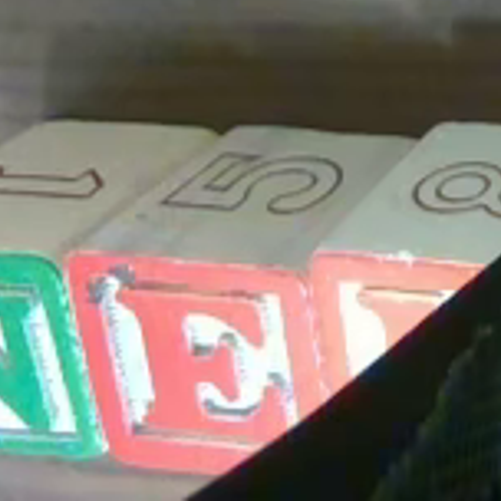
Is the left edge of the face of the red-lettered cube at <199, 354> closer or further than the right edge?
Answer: further
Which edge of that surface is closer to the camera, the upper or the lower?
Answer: upper
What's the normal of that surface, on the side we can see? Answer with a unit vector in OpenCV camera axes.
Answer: x=-0.52, y=0.54, z=-0.66
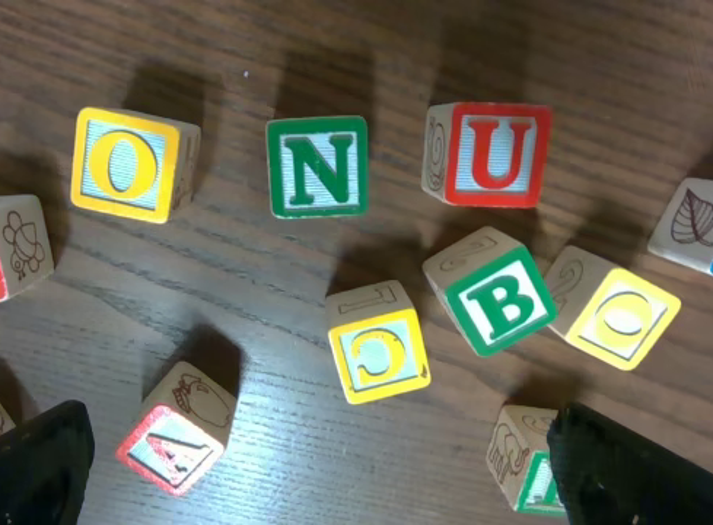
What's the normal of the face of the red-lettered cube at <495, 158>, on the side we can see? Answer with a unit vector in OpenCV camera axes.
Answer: x=0.10, y=0.28, z=-0.95
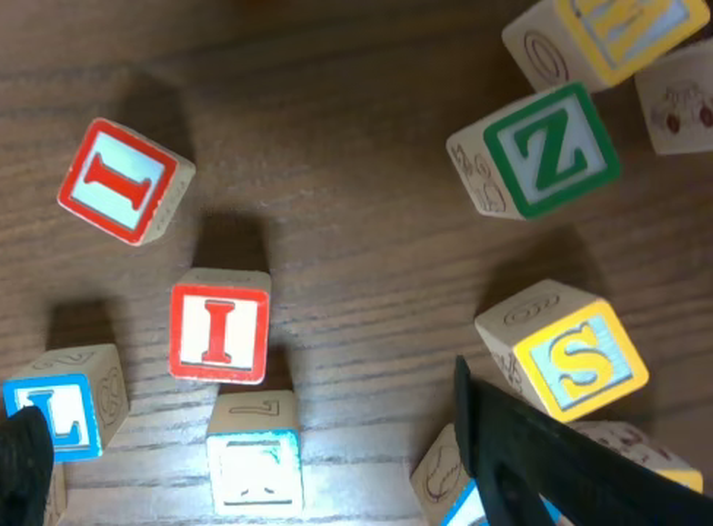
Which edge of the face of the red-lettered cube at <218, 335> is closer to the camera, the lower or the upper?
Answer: upper
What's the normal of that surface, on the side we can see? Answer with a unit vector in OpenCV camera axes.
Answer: x=0.17, y=0.16, z=-0.97
